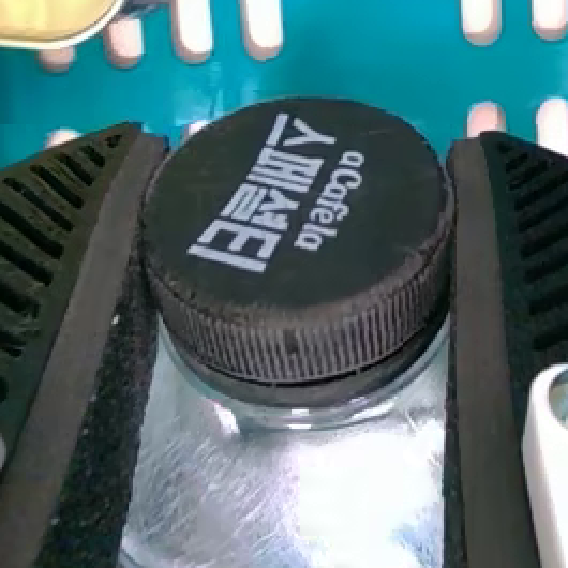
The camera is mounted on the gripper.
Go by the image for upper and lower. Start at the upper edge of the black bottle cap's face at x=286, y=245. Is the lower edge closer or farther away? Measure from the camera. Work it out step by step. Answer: Normal (right, down, forward): (-0.10, -0.59, -0.80)
Result: closer
